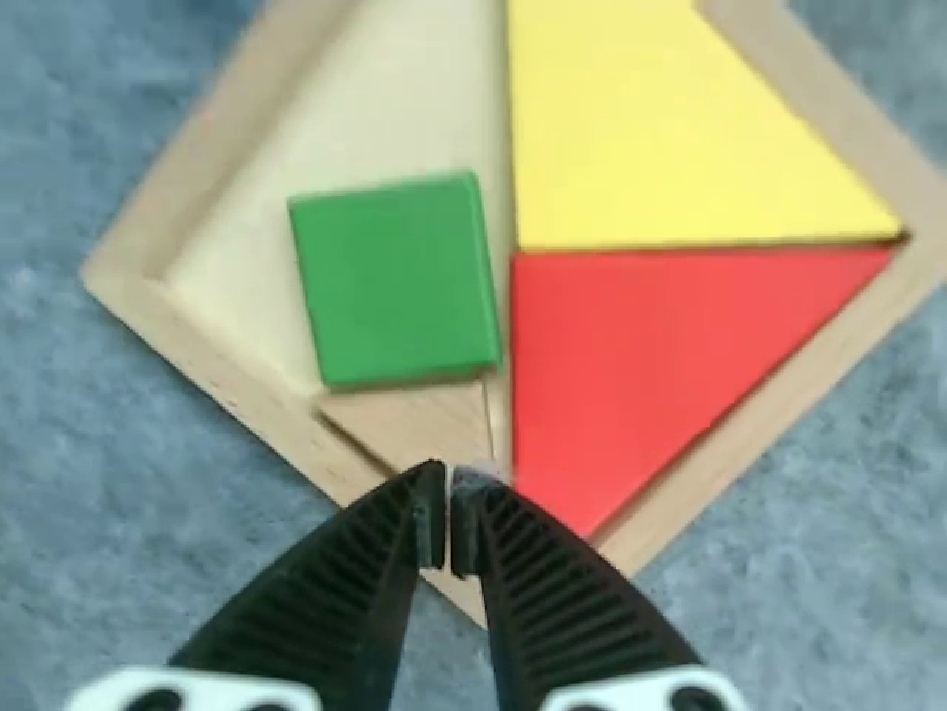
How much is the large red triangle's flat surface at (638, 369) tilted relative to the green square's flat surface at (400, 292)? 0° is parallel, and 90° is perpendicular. 2°
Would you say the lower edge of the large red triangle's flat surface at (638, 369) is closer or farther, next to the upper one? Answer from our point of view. farther
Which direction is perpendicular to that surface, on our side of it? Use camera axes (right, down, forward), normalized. x=-0.07, y=0.21, z=-0.98
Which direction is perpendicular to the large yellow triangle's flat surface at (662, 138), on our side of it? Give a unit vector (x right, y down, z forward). x=-0.07, y=0.20, z=-0.98
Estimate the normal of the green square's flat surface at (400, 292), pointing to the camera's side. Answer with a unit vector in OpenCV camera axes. x=-0.09, y=0.19, z=-0.98
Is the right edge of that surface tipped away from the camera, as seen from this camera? no
